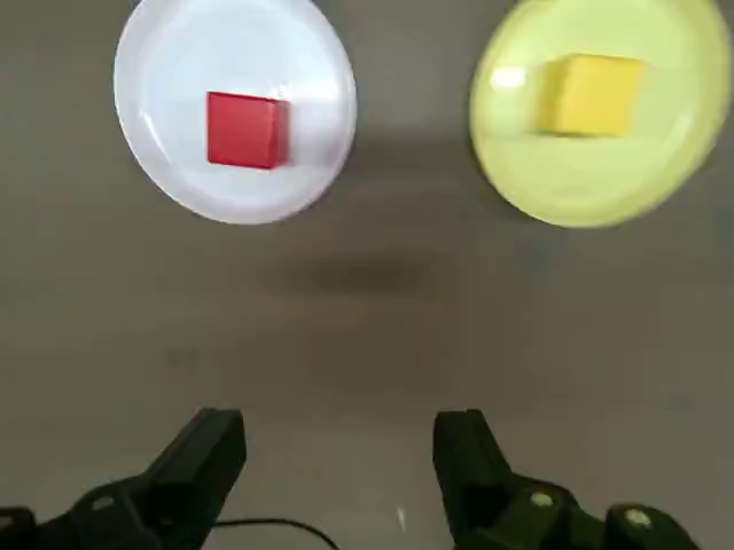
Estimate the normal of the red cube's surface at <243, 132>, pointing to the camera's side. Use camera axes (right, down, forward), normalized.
(-0.01, 0.36, -0.93)
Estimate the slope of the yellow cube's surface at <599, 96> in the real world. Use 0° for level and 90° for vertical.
1°
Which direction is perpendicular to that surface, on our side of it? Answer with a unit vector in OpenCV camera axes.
(-0.05, 0.34, -0.94)
